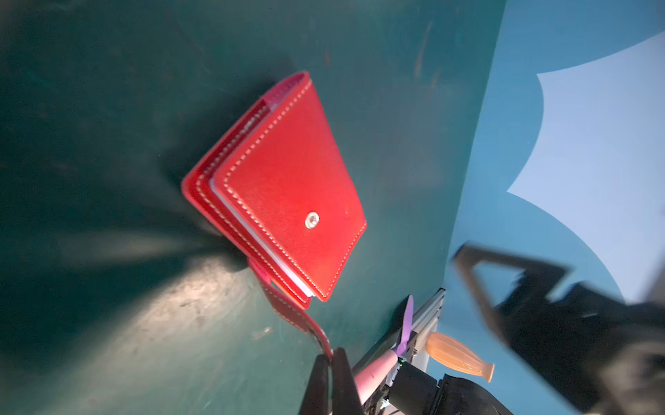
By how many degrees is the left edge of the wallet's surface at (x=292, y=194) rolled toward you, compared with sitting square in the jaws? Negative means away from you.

48

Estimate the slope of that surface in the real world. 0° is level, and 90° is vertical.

4 degrees

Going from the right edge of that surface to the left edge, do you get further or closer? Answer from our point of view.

closer

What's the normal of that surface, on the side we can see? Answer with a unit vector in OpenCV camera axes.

(0.75, 0.14, -0.64)

